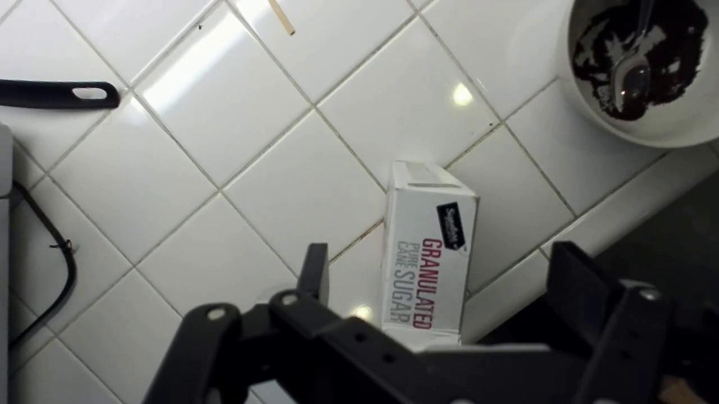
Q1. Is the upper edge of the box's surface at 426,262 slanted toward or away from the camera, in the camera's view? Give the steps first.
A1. Normal (right, down, forward): (-0.11, 0.15, -0.98)
Result: Toward.

